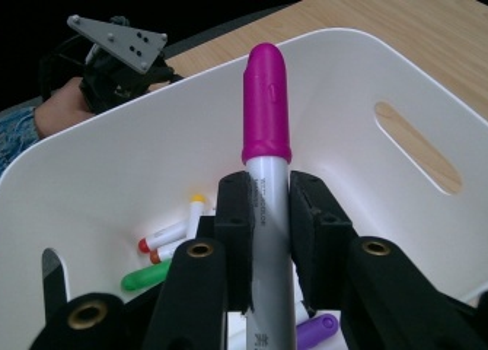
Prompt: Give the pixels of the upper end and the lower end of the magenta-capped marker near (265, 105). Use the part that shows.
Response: (262, 43) and (267, 163)

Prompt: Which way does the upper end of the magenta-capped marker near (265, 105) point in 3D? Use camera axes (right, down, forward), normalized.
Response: [-0.01, -0.96, 0.29]

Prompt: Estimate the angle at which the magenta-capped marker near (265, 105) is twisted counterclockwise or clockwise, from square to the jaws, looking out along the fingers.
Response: Counterclockwise by 1 deg

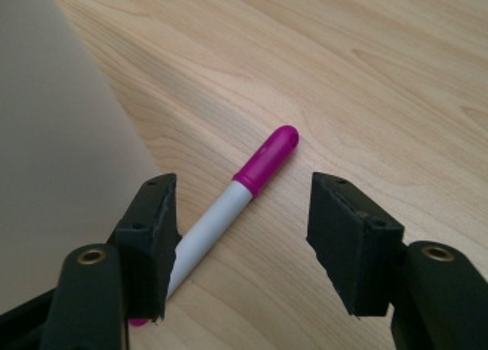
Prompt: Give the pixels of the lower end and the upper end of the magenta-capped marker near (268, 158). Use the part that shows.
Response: (244, 187) and (294, 128)

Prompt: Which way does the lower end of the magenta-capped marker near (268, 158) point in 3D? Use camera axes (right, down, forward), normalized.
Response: [-0.63, 0.73, -0.28]

